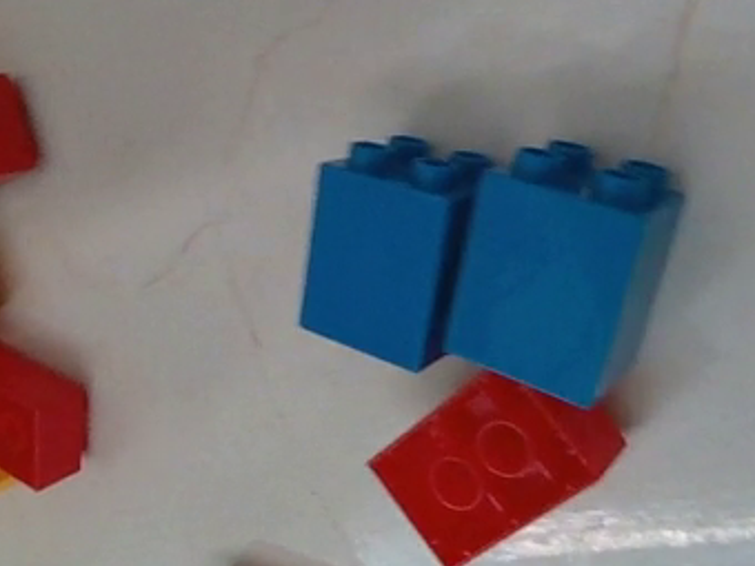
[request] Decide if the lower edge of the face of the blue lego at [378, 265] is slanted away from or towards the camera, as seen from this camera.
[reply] away
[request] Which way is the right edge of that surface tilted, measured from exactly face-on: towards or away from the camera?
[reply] towards
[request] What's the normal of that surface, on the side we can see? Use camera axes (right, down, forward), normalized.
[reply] (-0.53, 0.21, -0.82)
